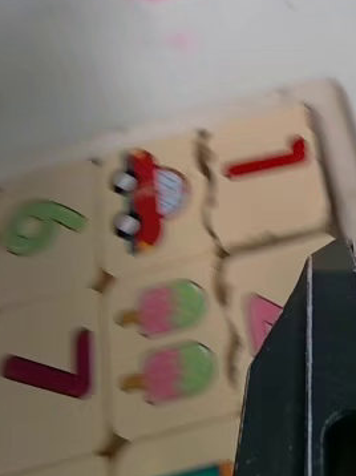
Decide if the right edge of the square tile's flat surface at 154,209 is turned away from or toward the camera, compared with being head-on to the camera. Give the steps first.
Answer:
Normal (right, down, forward): (-0.33, -0.42, -0.85)
Result: Toward
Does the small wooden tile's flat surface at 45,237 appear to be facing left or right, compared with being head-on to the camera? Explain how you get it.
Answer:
Normal (right, down, forward): (-0.35, -0.43, -0.83)
Result: Left
